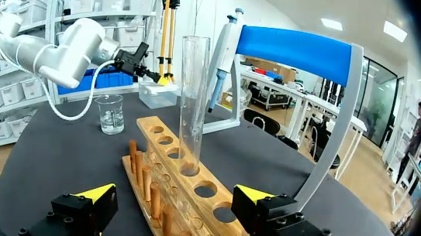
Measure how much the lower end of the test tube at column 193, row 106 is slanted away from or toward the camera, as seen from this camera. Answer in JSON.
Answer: {"direction": "away", "degrees": 24}
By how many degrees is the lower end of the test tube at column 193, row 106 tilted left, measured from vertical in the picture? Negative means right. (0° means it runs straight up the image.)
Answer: 4
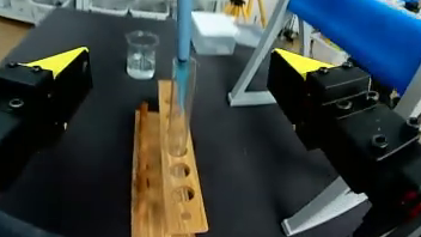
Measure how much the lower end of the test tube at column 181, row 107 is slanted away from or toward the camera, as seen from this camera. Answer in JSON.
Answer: {"direction": "away", "degrees": 45}
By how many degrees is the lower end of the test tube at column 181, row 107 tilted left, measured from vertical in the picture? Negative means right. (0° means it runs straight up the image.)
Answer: 7
